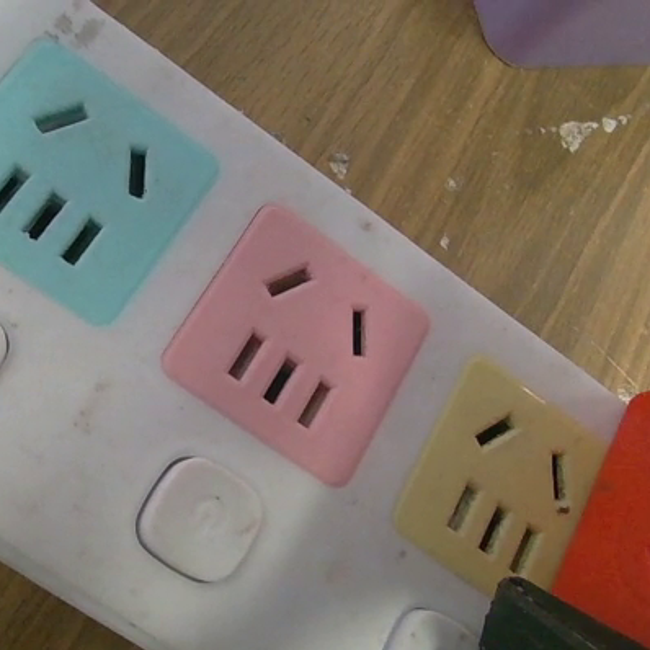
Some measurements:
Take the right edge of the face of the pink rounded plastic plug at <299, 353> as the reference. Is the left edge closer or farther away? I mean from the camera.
Closer
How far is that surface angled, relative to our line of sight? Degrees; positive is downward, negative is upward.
-15
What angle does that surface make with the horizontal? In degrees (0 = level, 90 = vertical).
1 deg
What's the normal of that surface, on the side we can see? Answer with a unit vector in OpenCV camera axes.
x=0.44, y=-0.28, z=-0.86
